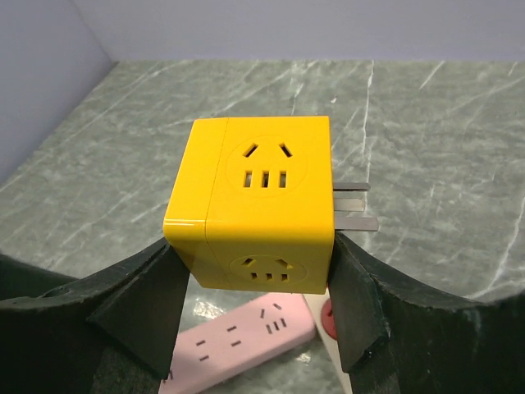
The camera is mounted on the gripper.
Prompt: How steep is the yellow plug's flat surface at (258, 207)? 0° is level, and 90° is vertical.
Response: 12 deg

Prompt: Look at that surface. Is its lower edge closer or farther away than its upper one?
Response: closer

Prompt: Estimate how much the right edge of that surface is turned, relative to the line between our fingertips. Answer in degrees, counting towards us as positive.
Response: 3

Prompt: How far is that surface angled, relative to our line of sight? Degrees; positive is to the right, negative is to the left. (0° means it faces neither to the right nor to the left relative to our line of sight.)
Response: -6

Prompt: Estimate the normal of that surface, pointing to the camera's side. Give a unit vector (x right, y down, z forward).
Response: [-0.08, -0.55, -0.83]

